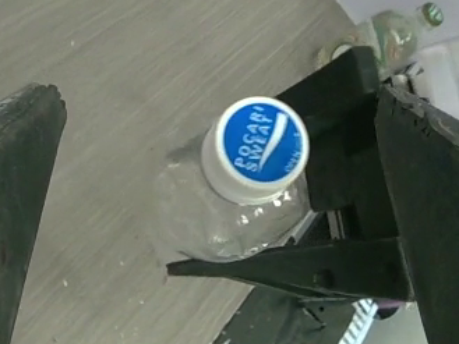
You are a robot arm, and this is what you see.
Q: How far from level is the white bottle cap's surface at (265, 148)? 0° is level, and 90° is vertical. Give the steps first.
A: Normal (right, down, forward): (0.18, -0.20, -0.96)
Up: (0.54, -0.23, -0.81)
Result: 22°
